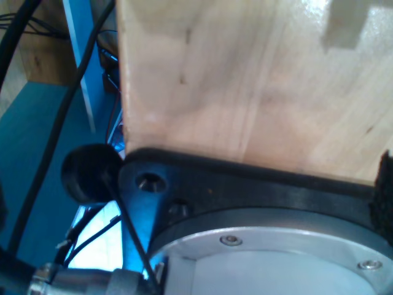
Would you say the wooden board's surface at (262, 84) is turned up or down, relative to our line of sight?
down

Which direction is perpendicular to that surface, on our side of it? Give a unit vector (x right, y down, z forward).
[-0.13, 0.69, -0.71]

